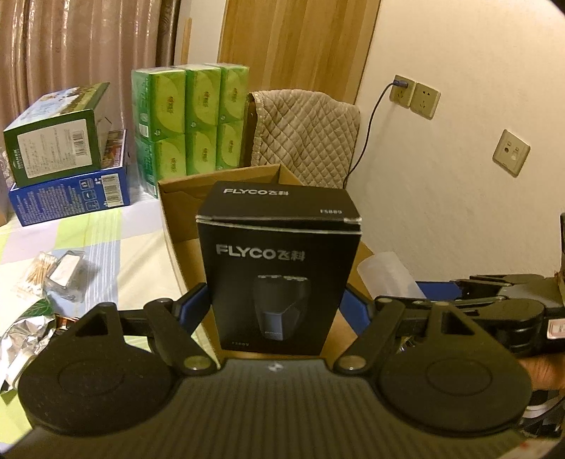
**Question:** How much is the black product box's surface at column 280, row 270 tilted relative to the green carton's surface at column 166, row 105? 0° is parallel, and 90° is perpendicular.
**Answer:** 50°

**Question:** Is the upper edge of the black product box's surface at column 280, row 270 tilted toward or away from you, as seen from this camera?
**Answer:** toward me

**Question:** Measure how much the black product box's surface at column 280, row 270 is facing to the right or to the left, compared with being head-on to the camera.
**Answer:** to the left by 3°

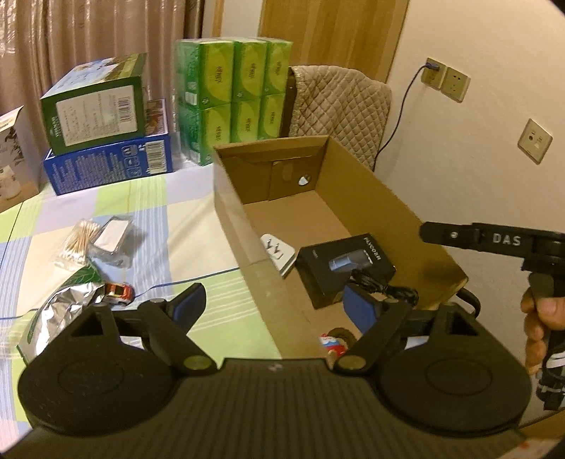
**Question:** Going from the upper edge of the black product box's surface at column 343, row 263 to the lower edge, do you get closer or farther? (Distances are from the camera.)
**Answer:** closer

